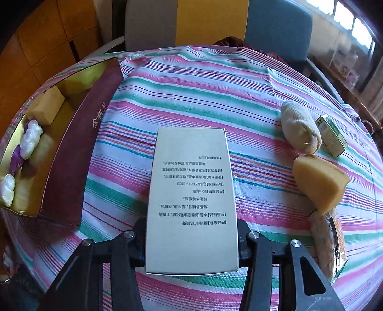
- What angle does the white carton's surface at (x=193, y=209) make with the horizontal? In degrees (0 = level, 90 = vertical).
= 1 deg
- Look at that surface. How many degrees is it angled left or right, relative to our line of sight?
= 2 deg right
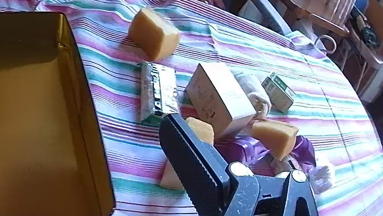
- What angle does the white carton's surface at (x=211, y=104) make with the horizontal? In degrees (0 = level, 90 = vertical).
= 86 deg
